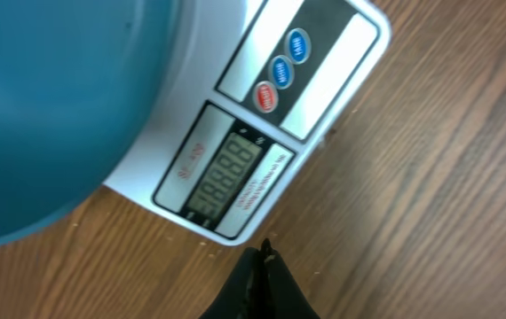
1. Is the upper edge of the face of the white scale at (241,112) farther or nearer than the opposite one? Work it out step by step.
Normal (right, down, forward): x=0.01, y=0.35, z=-0.94
Result: nearer
